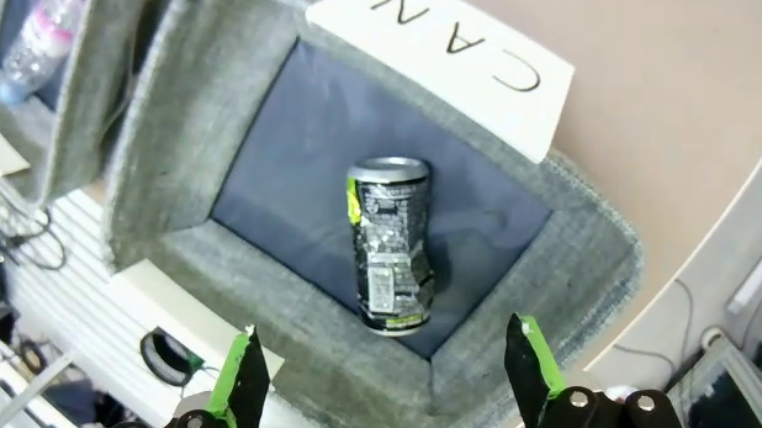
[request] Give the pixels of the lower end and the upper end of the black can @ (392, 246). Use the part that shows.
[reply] (393, 336) and (390, 157)
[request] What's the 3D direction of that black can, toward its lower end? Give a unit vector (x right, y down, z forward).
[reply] (0.02, 0.94, 0.34)
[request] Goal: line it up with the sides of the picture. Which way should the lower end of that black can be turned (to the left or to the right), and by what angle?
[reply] Turn it left by 1 degree.
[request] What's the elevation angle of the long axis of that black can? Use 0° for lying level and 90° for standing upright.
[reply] 2 degrees.
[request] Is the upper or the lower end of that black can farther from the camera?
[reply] Lower.
